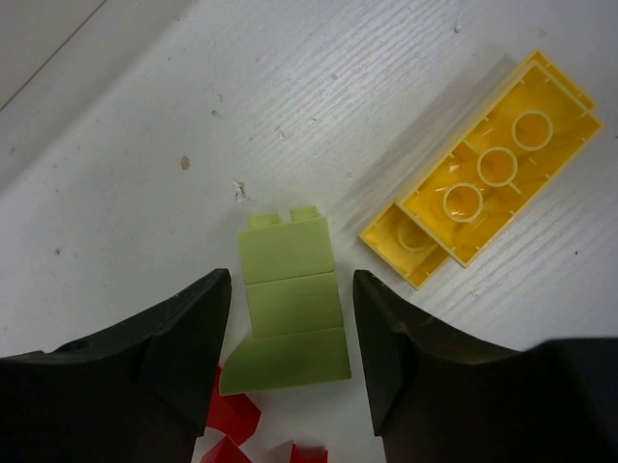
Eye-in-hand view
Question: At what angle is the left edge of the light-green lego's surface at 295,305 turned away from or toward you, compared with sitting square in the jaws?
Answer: 2° away

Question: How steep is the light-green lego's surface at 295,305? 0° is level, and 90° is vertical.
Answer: 3°

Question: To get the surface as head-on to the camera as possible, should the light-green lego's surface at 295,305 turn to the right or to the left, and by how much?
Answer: Turn it 5° right

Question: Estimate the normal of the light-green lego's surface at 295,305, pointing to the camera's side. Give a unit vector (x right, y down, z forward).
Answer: [-0.05, 0.00, -1.00]

